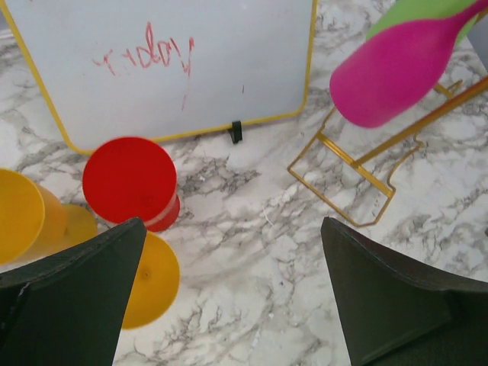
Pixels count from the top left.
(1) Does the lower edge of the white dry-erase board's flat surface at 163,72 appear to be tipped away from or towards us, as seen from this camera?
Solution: Away.
